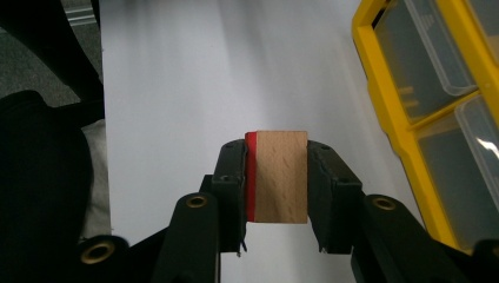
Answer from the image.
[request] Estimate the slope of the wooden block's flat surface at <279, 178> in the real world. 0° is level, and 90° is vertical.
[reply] 8°
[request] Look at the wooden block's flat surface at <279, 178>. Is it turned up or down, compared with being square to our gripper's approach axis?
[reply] up
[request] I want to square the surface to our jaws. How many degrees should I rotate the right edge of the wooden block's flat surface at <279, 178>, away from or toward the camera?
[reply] turn it away from the camera by 3°
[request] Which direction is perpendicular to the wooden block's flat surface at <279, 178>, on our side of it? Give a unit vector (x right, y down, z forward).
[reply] (-0.04, -0.11, -0.99)
